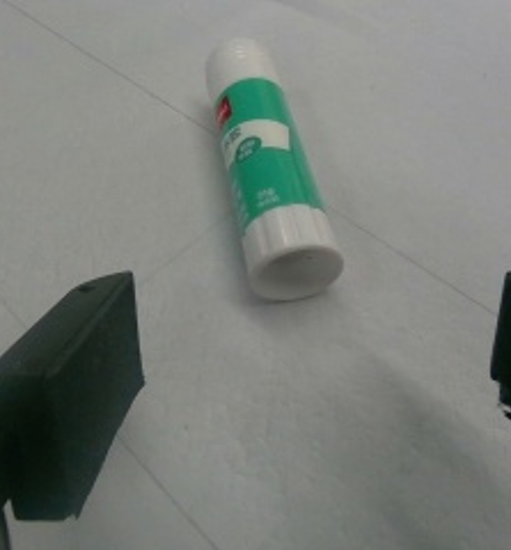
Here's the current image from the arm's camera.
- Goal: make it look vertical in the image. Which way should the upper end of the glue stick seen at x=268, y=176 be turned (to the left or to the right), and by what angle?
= Turn it 16 degrees right
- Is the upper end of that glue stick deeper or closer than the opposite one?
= Deeper
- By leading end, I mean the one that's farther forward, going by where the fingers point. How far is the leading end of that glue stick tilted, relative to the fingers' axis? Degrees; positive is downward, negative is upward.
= -41
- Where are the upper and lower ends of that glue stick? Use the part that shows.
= x=230, y=42 and x=303, y=298
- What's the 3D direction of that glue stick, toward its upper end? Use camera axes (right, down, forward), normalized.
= [-0.19, -0.83, 0.52]
